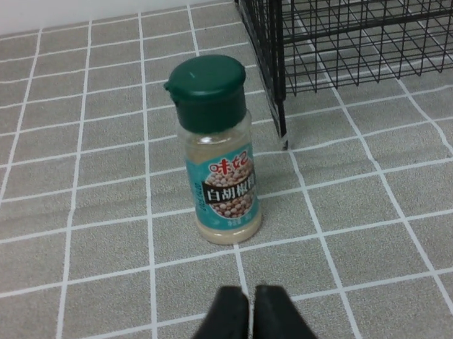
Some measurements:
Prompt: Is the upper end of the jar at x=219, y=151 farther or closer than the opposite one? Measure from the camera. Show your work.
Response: Ends: upper x=205, y=55; lower x=232, y=244
Axis, lower to upper (right, down, forward): (-0.11, -0.78, -0.62)
Result: Closer.

